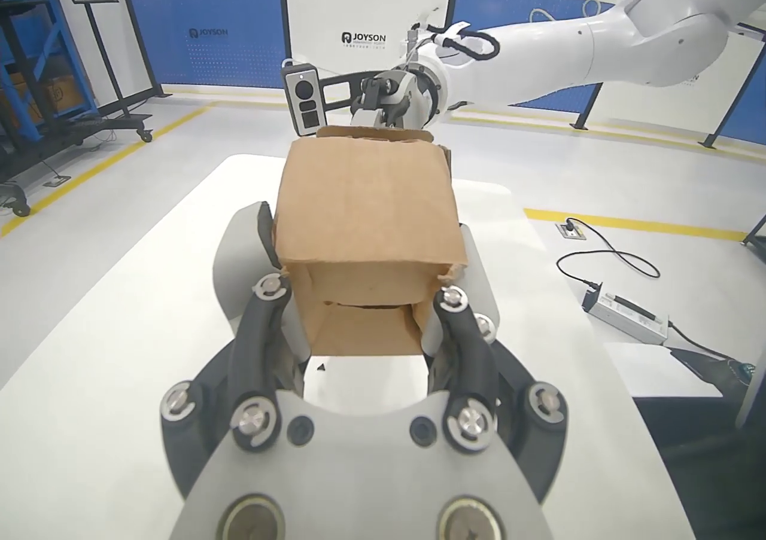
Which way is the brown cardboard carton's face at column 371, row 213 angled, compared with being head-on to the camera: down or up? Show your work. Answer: Normal (right, down, forward): (0.08, -0.32, -0.94)
Result: up
